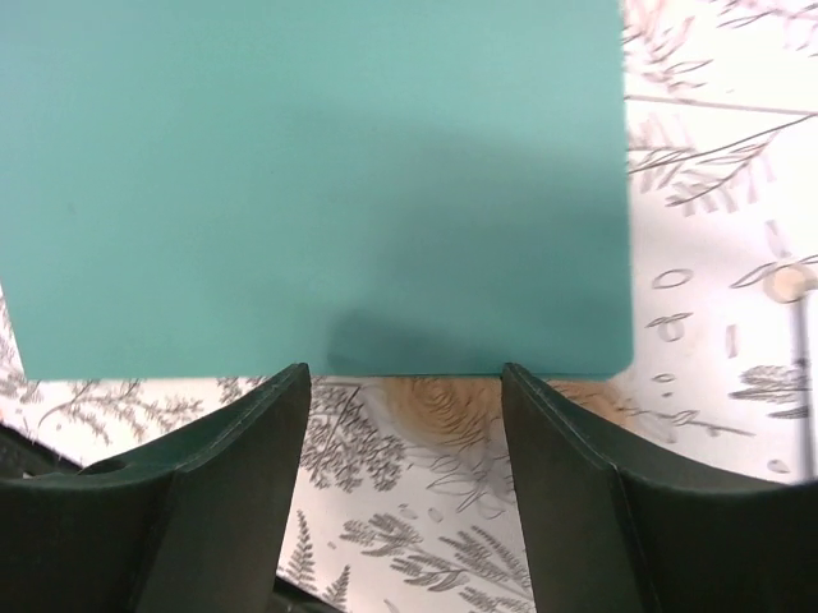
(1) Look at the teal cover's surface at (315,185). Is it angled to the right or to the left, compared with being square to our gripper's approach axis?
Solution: left
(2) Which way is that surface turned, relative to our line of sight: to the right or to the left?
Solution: left
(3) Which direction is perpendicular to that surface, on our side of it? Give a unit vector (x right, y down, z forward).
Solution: [-0.37, 0.22, -0.90]
